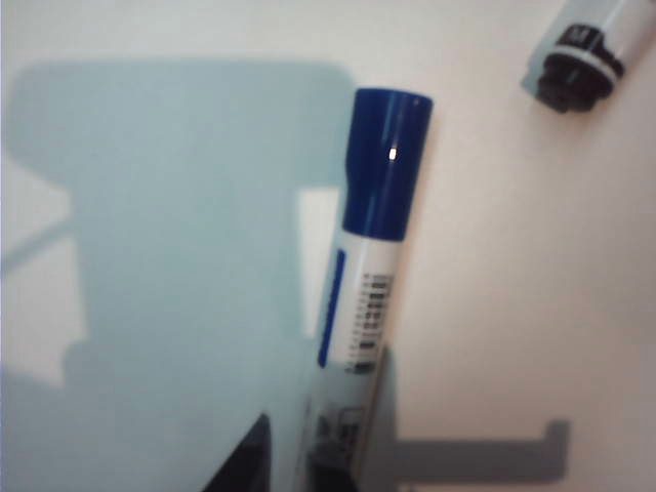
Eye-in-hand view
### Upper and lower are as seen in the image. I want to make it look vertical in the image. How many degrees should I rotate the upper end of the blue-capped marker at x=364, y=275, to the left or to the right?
Turn it to the left by 11°

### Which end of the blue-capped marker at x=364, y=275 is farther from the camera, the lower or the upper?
The lower end

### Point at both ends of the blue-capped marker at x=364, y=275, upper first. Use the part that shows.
x=398, y=90 and x=328, y=468

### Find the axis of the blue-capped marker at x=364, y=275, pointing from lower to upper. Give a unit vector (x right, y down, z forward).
[0.16, -0.97, -0.17]

